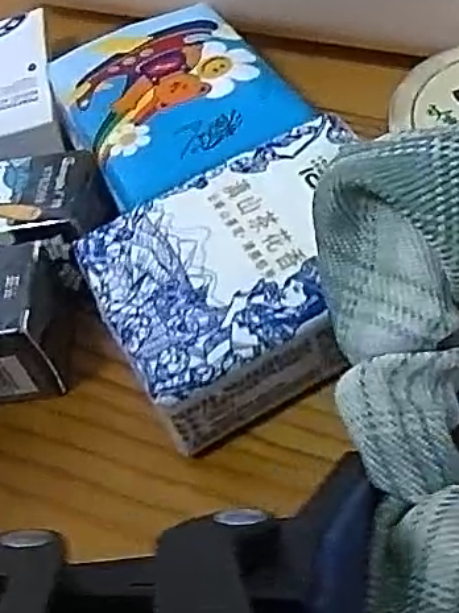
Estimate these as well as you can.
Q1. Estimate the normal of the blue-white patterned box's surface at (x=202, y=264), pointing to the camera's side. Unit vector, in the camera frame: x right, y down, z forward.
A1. (-0.22, -0.64, -0.74)

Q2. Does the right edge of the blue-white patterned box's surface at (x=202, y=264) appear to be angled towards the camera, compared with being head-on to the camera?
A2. yes

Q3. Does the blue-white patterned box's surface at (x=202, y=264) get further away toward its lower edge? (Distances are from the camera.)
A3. no

